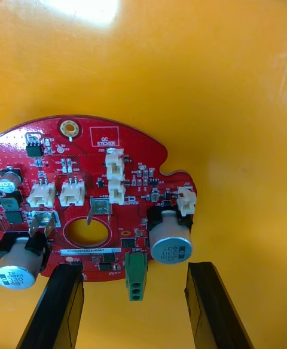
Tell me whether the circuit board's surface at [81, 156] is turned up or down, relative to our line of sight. Down
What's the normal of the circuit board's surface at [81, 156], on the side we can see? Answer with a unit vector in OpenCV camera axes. x=0.07, y=0.51, z=-0.86
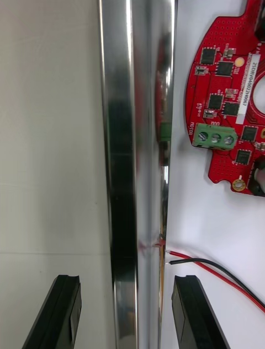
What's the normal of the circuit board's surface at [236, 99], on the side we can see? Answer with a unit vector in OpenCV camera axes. x=-0.21, y=0.26, z=-0.94
